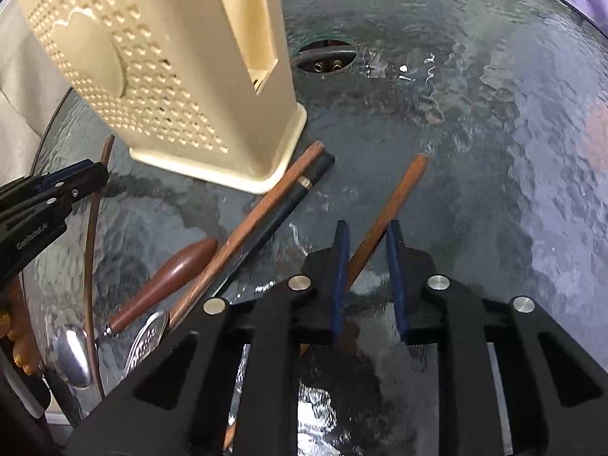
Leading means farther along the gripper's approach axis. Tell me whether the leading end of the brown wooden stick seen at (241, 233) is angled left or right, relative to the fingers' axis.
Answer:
right
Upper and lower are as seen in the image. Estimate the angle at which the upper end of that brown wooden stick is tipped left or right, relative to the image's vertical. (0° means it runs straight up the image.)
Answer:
right by 40°
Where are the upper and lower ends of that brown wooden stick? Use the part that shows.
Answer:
(321, 142) and (168, 326)
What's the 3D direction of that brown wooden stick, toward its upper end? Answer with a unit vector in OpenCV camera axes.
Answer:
x=0.62, y=-0.77, z=0.12
